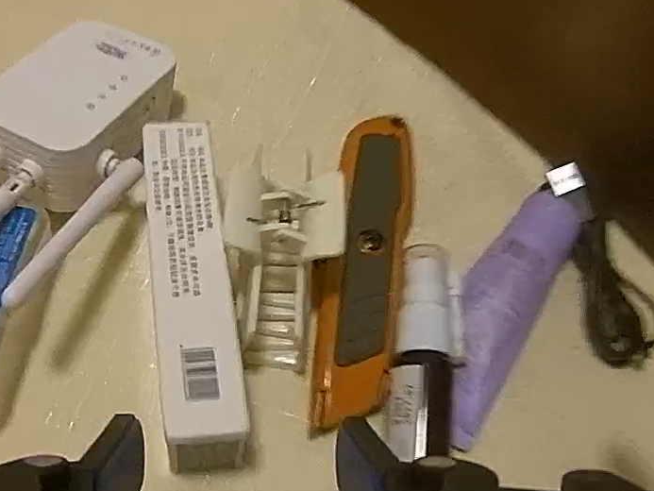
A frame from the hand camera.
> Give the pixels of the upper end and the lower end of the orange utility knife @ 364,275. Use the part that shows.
387,115 and 337,434
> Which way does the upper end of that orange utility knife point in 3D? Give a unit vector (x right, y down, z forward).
[0.16, -0.84, 0.51]
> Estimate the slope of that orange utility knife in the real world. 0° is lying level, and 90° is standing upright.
2°
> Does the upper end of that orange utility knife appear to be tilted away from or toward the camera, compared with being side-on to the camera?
away
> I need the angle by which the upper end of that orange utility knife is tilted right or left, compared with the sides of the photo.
right by 9°
